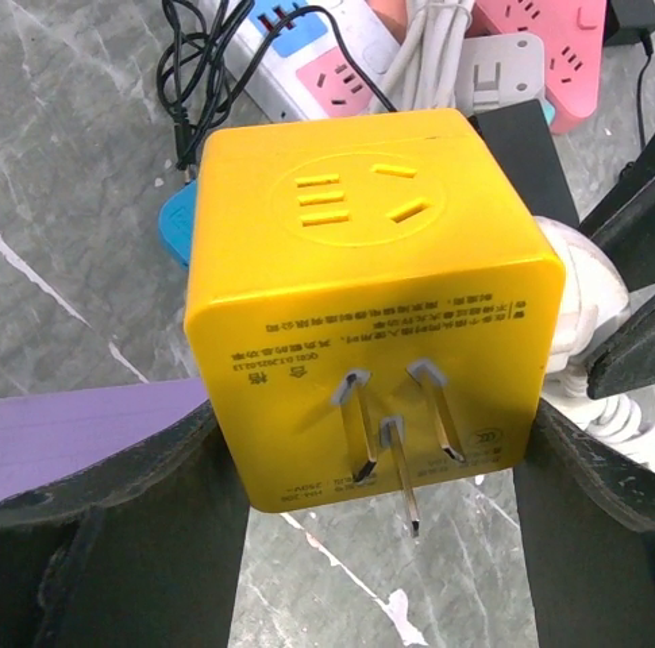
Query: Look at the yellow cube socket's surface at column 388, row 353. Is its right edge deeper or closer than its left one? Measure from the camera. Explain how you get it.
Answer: Normal (right, down, forward): (0.10, 0.66, -0.74)
Result: Deeper
